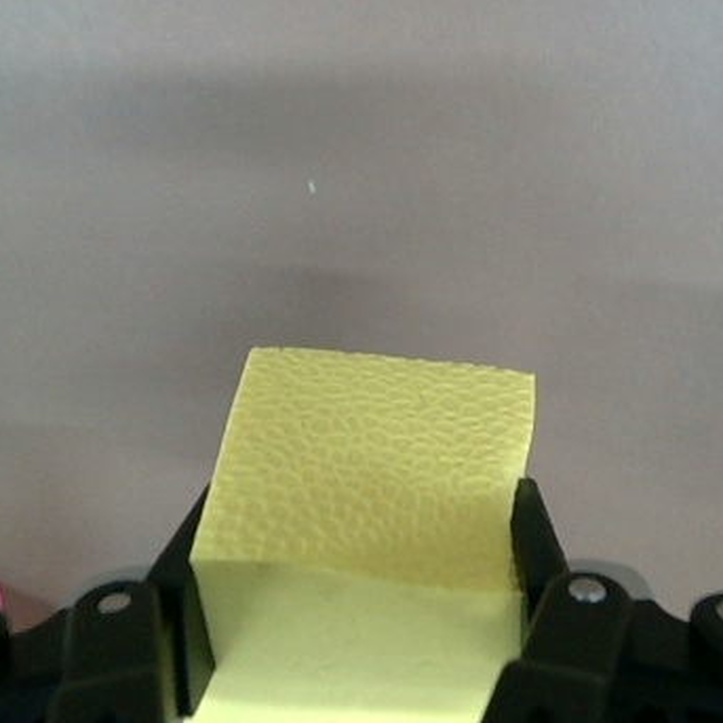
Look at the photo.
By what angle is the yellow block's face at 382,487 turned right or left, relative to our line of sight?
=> 5 degrees right.
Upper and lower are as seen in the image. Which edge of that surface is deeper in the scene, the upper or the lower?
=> Upper.
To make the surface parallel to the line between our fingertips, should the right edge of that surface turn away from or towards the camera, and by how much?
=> Turn it 6 degrees towards the camera.
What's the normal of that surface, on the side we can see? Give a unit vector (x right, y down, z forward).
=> x=0.05, y=-0.80, z=-0.60
